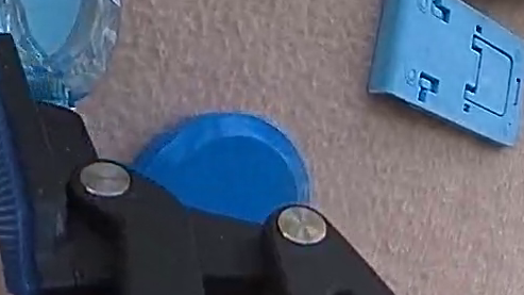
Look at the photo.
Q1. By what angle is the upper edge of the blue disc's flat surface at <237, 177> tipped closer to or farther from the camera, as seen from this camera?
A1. closer by 7 deg

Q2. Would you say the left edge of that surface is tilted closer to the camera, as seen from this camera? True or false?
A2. true

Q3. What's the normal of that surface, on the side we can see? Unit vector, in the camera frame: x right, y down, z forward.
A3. [0.53, 0.06, -0.84]

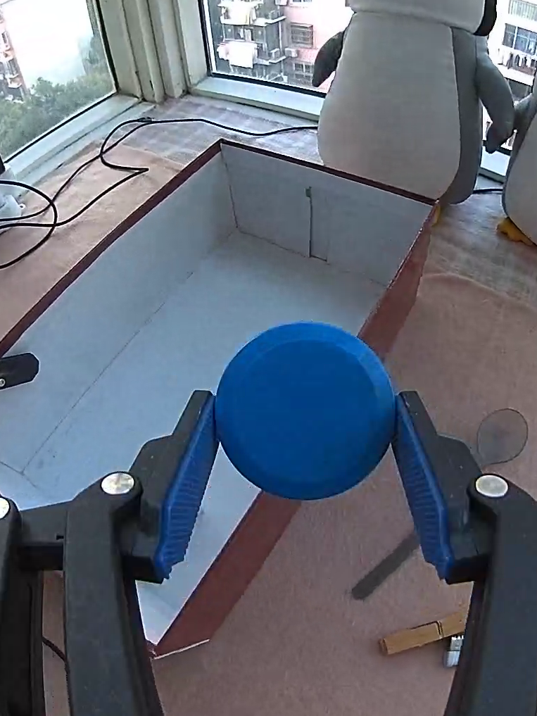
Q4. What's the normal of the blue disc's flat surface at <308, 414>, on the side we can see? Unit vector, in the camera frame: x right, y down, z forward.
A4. [-0.07, -0.02, -1.00]

